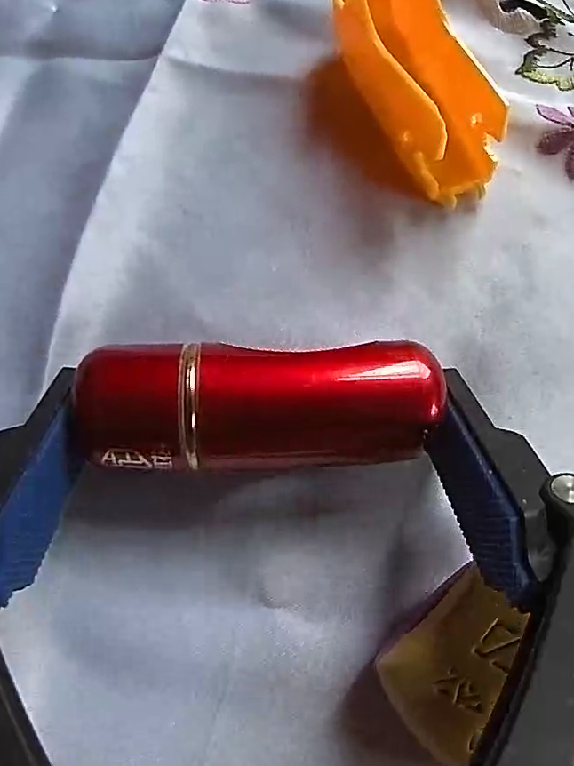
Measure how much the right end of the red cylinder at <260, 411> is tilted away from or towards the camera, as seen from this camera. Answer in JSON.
{"direction": "none", "degrees": 0}
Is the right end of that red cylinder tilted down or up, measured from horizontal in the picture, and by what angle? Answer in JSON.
{"direction": "up", "degrees": 3}
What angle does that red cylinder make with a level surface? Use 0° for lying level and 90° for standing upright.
0 deg
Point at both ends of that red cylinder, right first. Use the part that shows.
<446, 394> and <73, 415>
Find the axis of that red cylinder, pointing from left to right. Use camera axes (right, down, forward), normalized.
[1.00, -0.06, 0.05]
